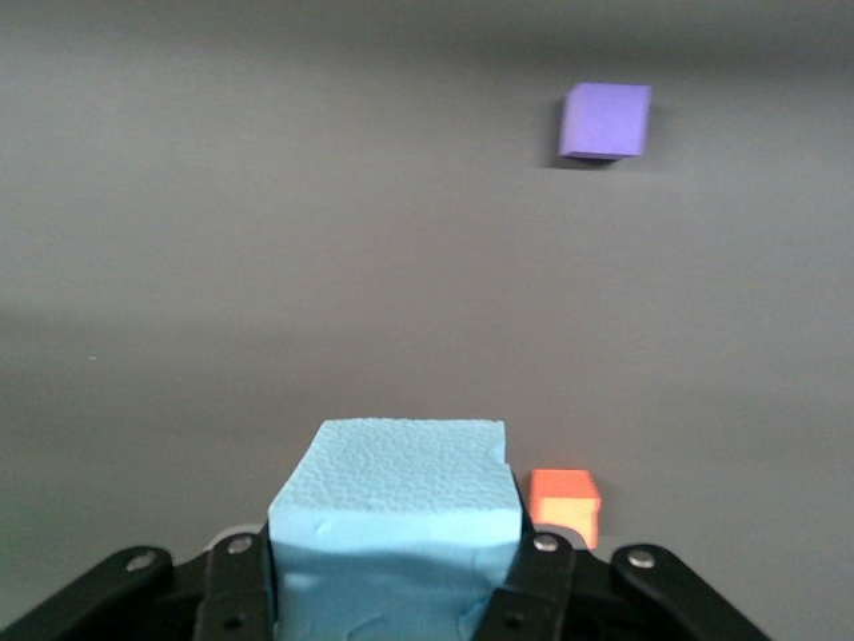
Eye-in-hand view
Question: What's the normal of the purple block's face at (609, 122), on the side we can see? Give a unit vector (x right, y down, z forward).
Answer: (-0.12, 0.25, -0.96)

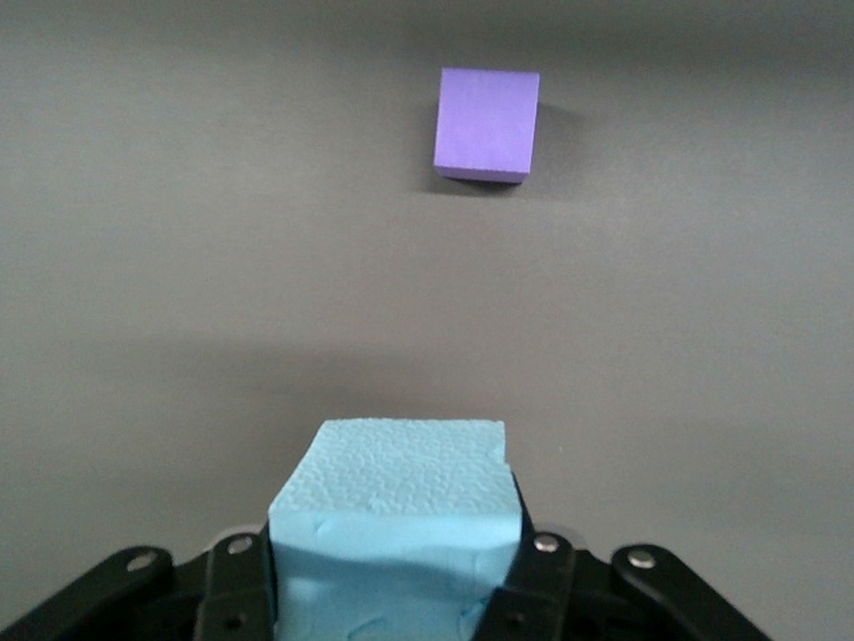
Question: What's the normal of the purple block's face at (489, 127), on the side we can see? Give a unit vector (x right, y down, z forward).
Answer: (-0.18, 0.15, -0.97)

